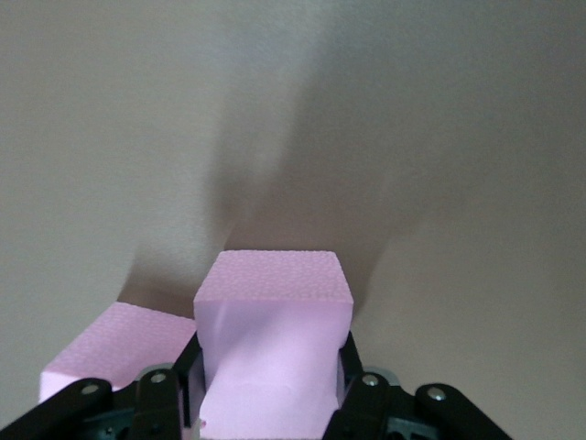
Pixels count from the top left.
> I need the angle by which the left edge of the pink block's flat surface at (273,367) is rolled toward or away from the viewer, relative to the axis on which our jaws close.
2 degrees toward
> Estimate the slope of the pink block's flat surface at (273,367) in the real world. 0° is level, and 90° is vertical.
3 degrees
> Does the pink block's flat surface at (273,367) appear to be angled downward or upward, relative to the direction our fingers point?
down
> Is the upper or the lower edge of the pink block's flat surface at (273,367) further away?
lower
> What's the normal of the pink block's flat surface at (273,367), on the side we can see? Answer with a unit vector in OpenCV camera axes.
x=0.03, y=0.26, z=-0.97
